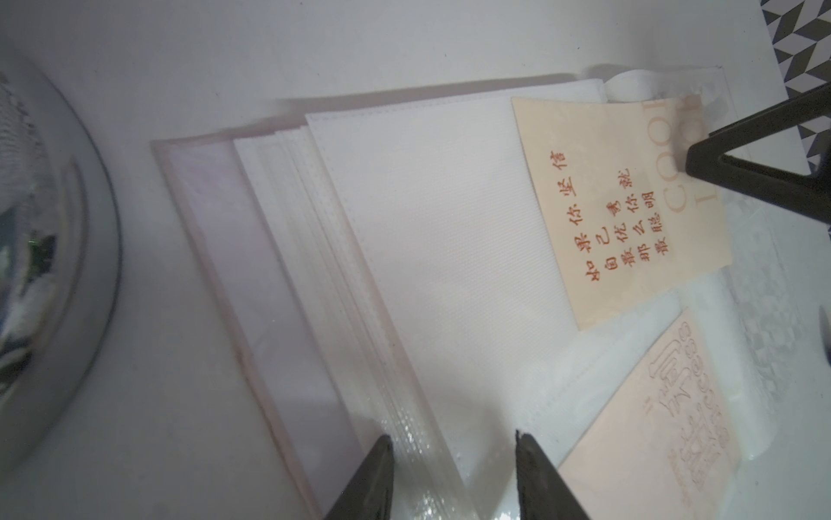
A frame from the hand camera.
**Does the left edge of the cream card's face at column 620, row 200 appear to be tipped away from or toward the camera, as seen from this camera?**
toward

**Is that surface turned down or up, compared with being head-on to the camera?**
up

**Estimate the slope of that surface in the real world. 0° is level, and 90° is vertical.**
3 degrees

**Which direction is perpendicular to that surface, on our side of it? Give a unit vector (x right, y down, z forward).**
x=0.34, y=-0.17, z=-0.93

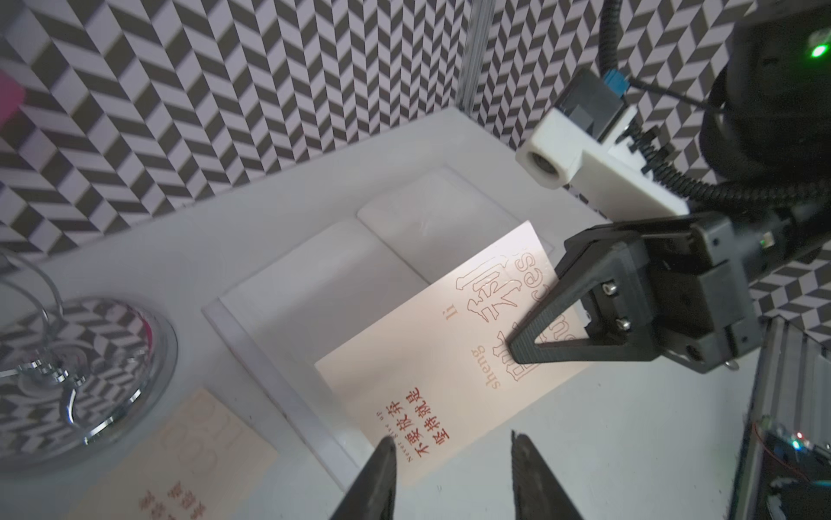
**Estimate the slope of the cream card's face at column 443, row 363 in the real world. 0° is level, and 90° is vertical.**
36 degrees

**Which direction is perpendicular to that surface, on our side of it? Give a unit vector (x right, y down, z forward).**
x=0.06, y=0.00, z=-1.00

